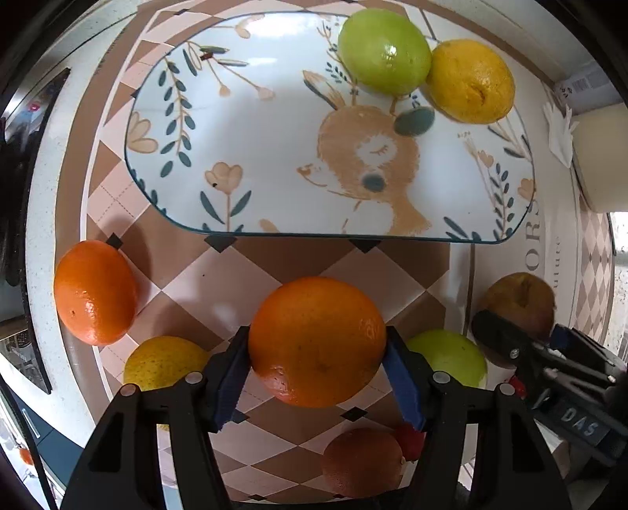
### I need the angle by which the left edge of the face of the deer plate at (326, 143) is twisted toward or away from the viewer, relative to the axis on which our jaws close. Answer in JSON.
{"direction": "toward", "degrees": 5}

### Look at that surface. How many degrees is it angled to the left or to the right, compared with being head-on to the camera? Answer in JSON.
{"direction": "right", "degrees": 9}

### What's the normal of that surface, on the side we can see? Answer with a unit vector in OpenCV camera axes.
x=0.09, y=0.02, z=-1.00

